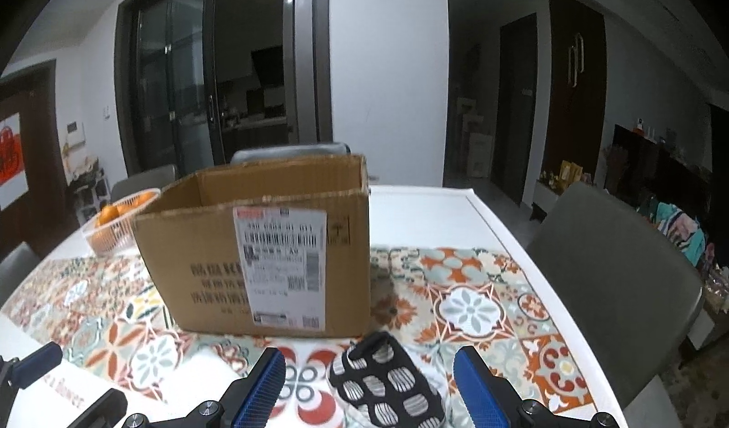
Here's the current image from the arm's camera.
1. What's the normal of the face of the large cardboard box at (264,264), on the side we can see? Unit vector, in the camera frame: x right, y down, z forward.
(0.01, 0.41, -0.91)
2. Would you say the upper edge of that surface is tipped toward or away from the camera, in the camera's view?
toward
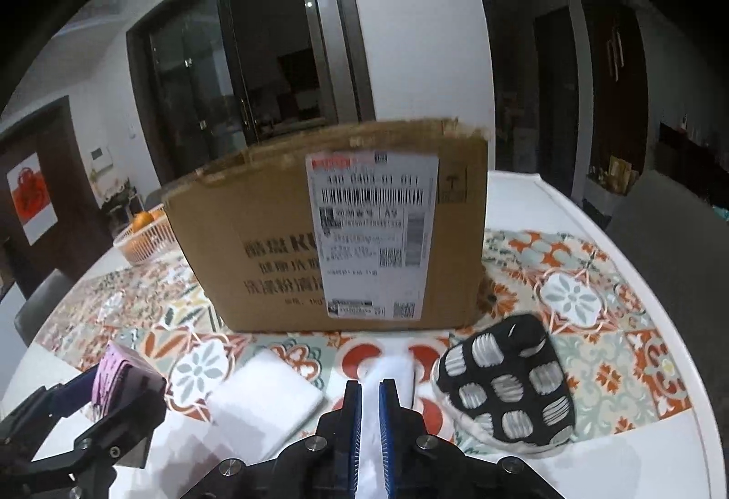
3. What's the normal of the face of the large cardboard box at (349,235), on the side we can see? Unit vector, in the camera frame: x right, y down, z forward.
(-0.10, 0.53, -0.84)
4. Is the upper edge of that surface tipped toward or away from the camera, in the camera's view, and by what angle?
29° toward
